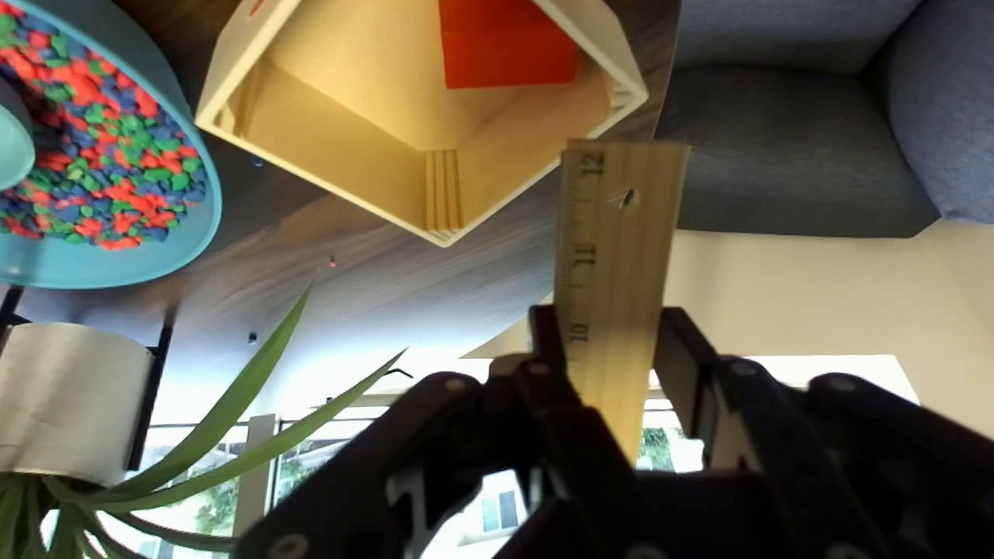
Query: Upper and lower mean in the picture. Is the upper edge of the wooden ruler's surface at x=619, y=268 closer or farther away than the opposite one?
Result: closer
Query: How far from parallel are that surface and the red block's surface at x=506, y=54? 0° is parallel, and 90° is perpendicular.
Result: 32°
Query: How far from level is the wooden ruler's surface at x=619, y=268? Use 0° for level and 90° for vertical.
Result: 36°
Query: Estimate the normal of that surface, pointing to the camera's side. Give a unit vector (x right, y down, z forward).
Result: (0.00, 0.36, -0.93)
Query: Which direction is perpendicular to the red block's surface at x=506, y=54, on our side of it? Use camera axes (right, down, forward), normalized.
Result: (0.09, 0.80, -0.60)
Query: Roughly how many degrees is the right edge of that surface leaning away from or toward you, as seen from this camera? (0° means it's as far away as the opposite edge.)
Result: away from me by 7°
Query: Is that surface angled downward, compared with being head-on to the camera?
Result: yes
